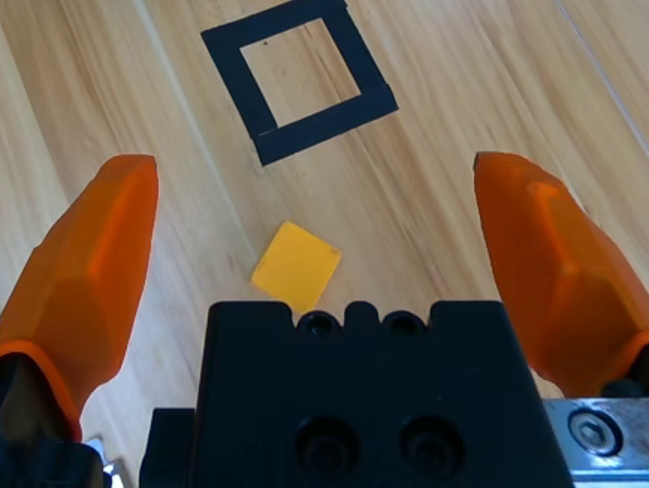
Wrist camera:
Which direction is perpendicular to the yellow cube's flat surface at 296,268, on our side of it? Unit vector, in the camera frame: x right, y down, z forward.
x=0.18, y=-0.11, z=-0.98
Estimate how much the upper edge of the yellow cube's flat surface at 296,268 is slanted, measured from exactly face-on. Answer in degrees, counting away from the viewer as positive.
4
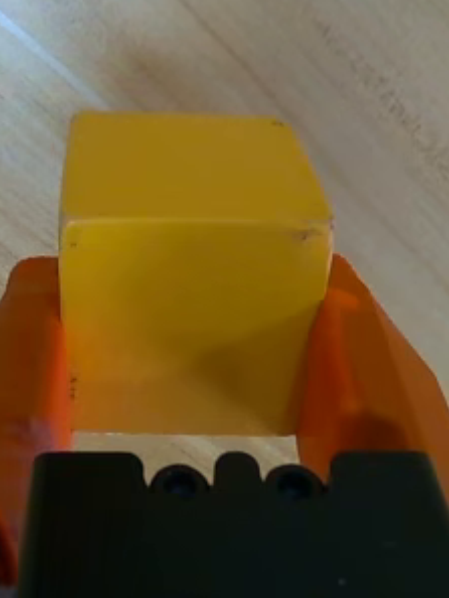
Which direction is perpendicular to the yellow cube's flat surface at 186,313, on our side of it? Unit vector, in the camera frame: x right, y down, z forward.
x=0.09, y=0.56, z=-0.82
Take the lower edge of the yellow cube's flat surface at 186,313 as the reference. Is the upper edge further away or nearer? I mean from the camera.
Nearer
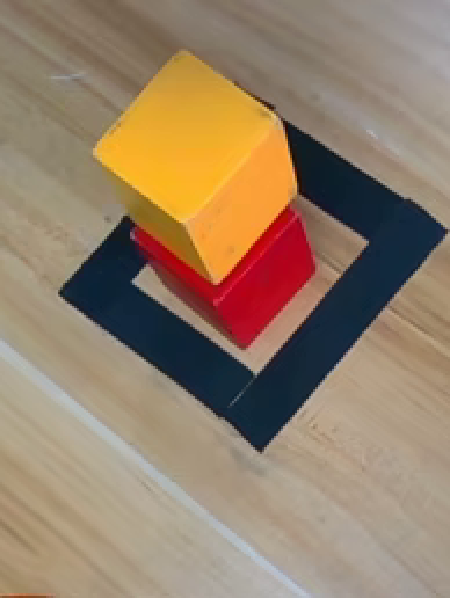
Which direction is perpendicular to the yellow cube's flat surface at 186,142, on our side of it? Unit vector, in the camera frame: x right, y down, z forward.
x=-0.21, y=-0.40, z=-0.89
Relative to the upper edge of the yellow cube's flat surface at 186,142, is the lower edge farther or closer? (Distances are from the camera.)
Closer
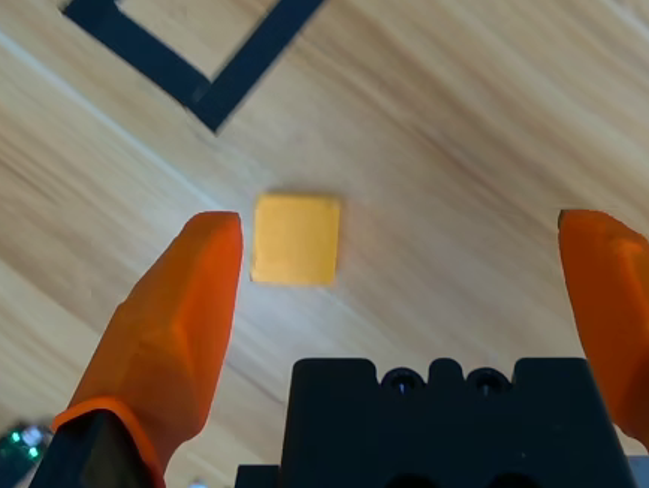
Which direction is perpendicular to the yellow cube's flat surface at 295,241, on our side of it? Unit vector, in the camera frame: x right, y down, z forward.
x=-0.05, y=0.10, z=-0.99
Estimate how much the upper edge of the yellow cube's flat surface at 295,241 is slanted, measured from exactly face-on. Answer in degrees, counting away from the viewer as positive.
-6
